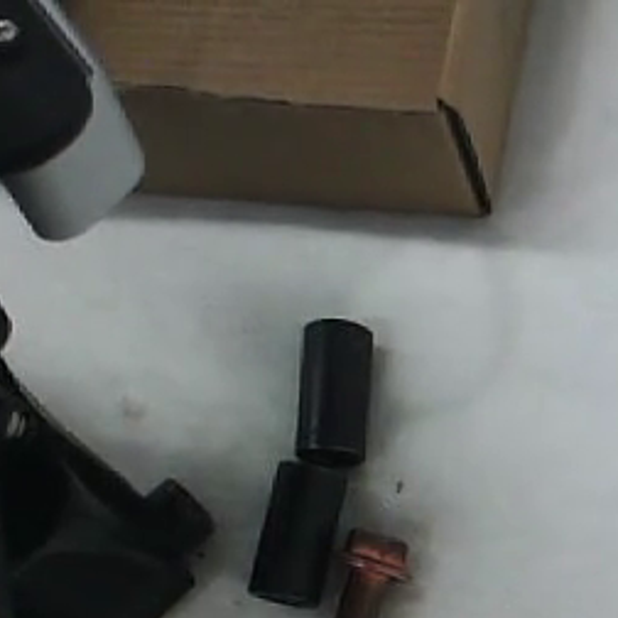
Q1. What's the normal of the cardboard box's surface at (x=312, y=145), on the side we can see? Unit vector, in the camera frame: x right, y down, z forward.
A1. [-0.20, 0.91, -0.37]

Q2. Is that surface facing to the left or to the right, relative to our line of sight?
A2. To the left.

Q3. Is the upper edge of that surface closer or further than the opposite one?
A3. Closer.

